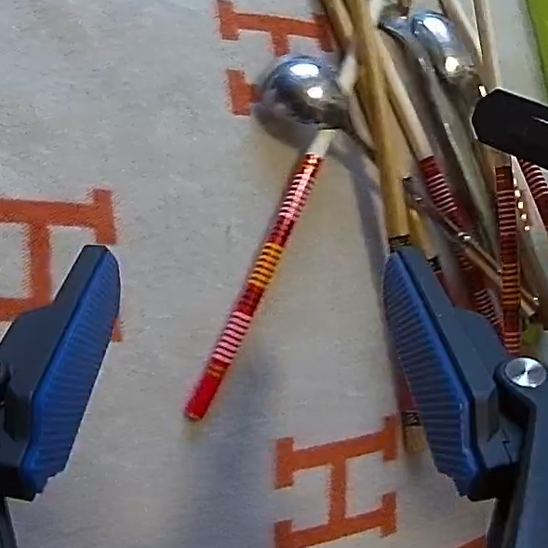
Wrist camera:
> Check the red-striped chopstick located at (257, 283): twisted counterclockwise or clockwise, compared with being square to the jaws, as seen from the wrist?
CW
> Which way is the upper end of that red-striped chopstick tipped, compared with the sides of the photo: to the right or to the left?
right
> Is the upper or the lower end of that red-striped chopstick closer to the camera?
lower
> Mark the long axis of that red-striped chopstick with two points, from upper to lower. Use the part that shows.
(318, 142) and (192, 421)
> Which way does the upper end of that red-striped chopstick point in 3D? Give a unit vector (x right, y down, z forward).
(0.39, -0.89, 0.25)
